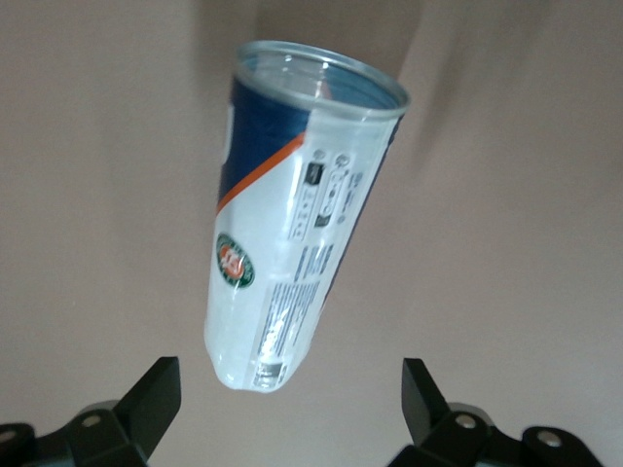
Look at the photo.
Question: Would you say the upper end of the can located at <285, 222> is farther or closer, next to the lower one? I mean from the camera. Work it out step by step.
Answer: Ends: upper <330, 51>; lower <241, 390>
Axis, lower to upper (right, down, forward): (0.25, -0.76, -0.60)
Result: Closer.

